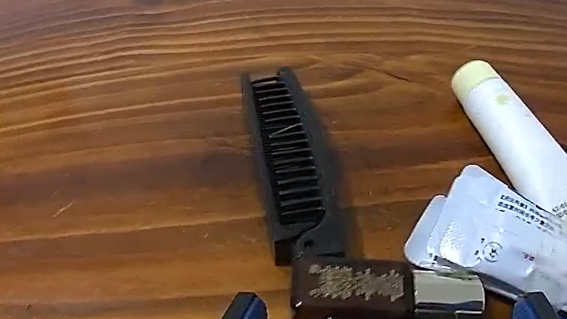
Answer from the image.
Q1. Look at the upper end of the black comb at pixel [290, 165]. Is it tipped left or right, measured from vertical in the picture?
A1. left

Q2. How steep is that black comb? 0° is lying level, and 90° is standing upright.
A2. 0°

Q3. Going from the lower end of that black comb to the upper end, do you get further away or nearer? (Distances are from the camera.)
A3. further away

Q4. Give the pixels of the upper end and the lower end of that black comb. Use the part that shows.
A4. [271, 67] and [313, 263]

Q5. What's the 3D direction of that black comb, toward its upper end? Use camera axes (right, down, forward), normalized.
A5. [-0.15, -0.73, 0.67]

